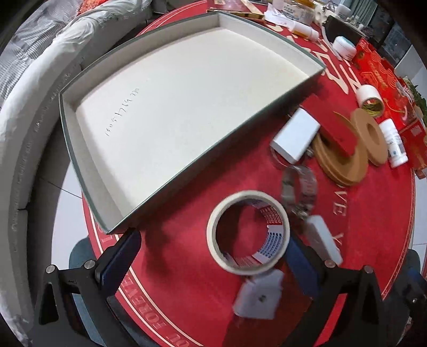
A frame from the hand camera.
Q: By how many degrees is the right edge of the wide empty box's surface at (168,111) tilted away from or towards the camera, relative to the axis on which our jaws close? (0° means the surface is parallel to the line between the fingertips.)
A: towards the camera by 1°
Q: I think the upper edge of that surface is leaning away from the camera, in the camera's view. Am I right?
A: yes
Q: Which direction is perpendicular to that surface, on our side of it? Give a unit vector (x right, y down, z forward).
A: (0.02, -0.29, -0.96)
